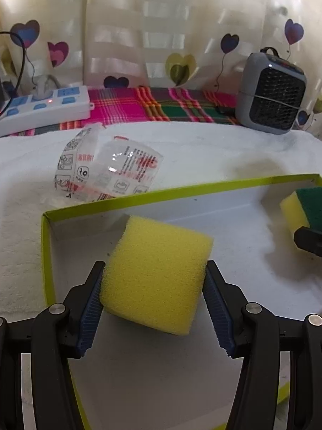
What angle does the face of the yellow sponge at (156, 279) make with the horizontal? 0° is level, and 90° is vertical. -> 0°
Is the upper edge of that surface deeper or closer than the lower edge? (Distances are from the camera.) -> Deeper
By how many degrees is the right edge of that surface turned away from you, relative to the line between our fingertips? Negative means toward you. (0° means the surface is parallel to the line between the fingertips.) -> 7
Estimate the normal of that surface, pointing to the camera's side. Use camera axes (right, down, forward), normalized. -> x=0.15, y=-0.59, z=-0.80
